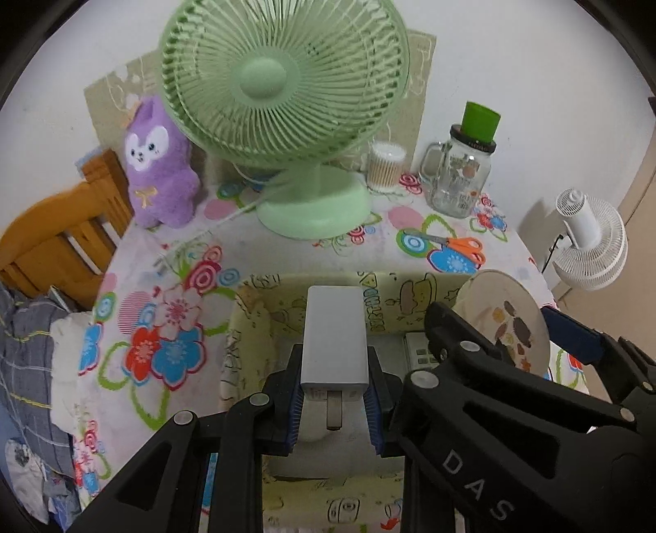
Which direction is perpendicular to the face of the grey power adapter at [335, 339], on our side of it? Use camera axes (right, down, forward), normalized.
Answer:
(0.01, -0.68, -0.73)
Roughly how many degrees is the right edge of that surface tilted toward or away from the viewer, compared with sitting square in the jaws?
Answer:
0°
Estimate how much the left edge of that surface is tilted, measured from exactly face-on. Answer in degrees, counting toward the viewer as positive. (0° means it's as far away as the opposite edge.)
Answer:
2
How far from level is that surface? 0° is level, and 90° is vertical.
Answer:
5°
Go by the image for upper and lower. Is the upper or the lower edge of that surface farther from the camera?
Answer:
upper
